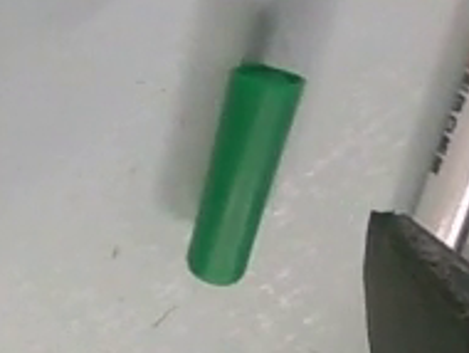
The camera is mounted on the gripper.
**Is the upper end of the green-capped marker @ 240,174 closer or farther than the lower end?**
Closer.

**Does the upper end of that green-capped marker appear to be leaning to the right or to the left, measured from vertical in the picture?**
To the right.

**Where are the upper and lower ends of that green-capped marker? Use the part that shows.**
271,66 and 208,282

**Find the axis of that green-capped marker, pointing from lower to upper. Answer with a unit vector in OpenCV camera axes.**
[0.24, -0.83, -0.50]

